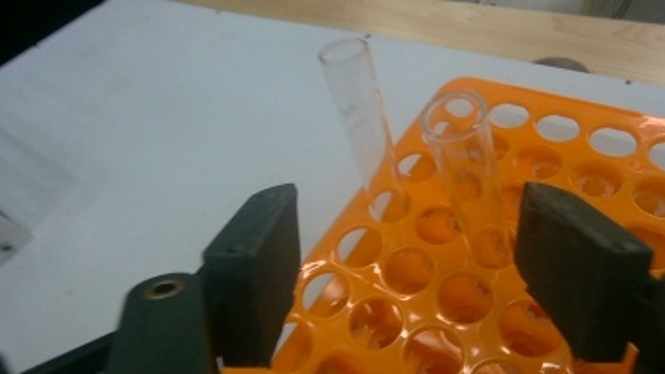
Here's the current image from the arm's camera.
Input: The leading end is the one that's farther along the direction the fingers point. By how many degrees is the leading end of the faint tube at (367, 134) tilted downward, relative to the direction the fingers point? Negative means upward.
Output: 57
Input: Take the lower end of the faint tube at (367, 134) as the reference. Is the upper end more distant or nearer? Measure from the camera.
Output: nearer
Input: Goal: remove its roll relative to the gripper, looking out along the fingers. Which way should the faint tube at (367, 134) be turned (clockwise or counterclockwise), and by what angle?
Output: turn it 16° clockwise
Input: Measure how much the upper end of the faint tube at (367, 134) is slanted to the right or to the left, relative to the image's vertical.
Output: 18° to the left
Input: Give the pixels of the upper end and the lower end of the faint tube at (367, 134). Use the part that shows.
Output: (337, 41) and (394, 220)
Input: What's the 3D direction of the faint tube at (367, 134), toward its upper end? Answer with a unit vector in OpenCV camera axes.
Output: x=-0.31, y=-0.67, z=-0.68
